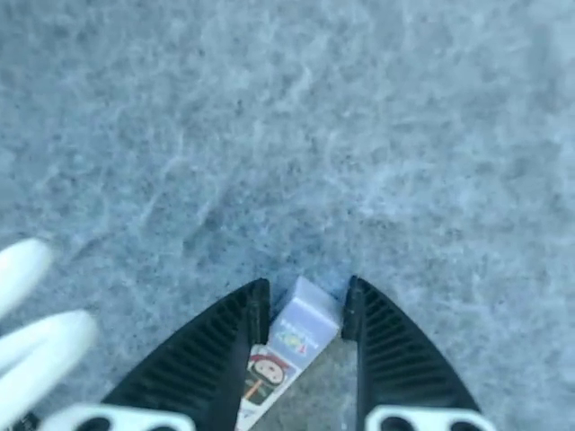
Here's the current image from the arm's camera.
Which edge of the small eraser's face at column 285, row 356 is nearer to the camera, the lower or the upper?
upper
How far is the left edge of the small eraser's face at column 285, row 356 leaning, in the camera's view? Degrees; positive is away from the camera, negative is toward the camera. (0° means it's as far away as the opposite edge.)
15
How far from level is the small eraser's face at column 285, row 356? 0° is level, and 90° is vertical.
3°
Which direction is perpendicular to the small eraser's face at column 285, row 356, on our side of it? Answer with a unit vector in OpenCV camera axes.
(-0.22, 0.27, -0.94)
